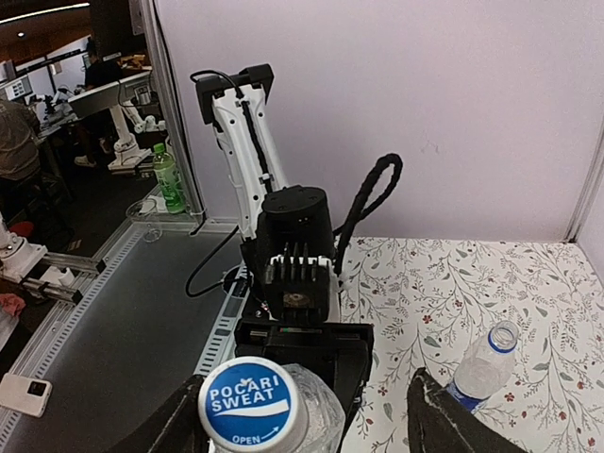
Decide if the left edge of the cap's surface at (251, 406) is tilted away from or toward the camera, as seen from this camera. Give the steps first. Normal (right, down, forward): (-0.14, -0.59, -0.79)
Result: away from the camera
